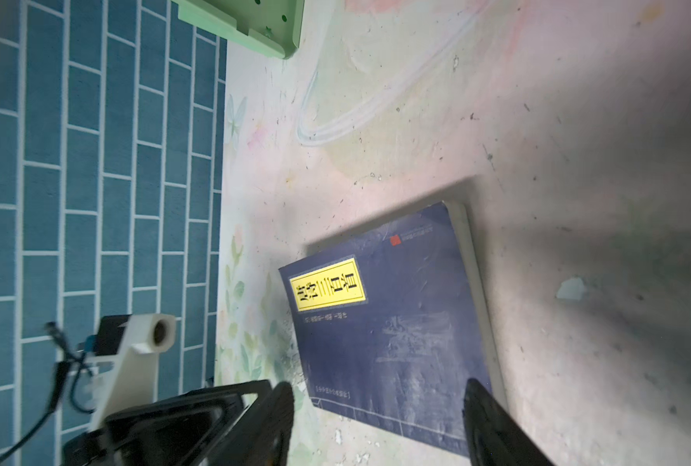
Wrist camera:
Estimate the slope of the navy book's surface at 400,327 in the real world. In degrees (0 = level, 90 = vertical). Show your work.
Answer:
Normal (right, down, forward): (-0.74, 0.06, -0.67)
Up: (-0.78, -0.04, -0.62)
Result: 7 degrees.
